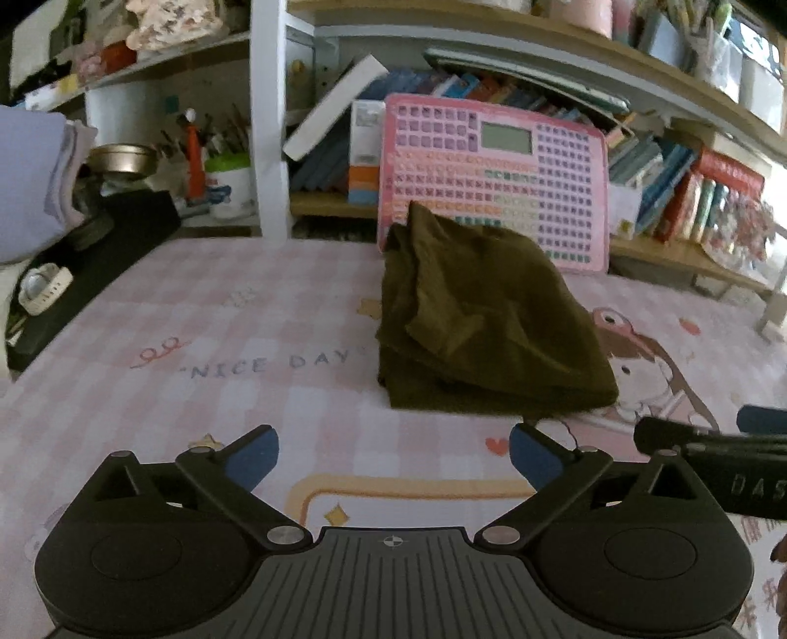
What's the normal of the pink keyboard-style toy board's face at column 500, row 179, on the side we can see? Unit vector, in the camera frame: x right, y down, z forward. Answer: (0.04, 0.13, -0.99)
